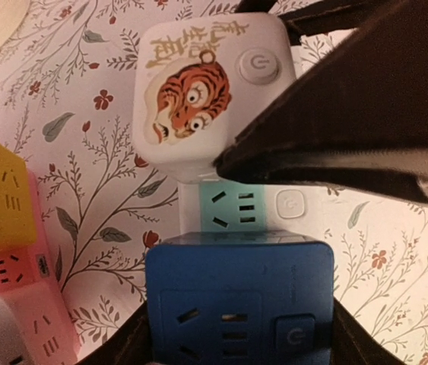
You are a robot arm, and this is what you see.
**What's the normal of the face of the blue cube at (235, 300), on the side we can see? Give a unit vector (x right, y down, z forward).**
[-0.09, -0.13, -0.99]

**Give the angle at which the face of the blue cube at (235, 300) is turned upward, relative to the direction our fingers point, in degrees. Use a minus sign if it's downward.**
34

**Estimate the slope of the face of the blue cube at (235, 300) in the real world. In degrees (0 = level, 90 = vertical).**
2°.

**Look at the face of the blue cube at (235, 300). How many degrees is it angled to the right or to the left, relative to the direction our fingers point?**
1° to the right.

